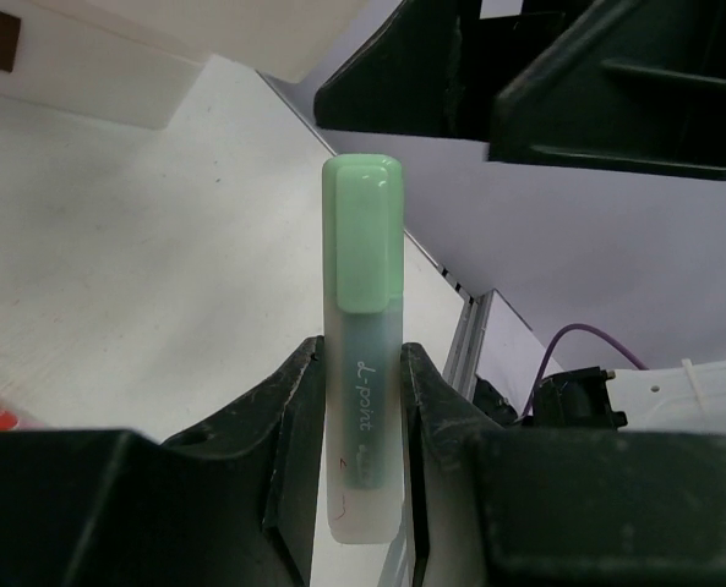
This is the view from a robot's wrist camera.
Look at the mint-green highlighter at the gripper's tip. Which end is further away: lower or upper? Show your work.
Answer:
Ends: upper (366, 154); lower (358, 543)
Axis, lower to upper (right, down, forward): [0.02, -0.99, -0.12]
Result: lower
